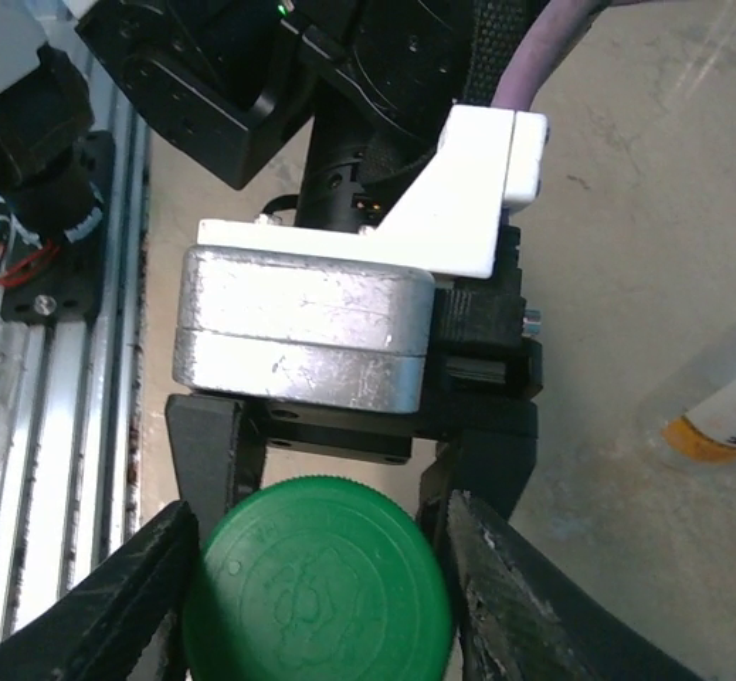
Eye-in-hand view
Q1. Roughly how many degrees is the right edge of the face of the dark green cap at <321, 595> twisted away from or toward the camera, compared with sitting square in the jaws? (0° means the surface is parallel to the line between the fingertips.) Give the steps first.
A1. Normal (right, down, forward): (0.05, -0.43, -0.90)
Line between the fingertips: (1.00, -0.01, 0.07)
Result: 0 degrees

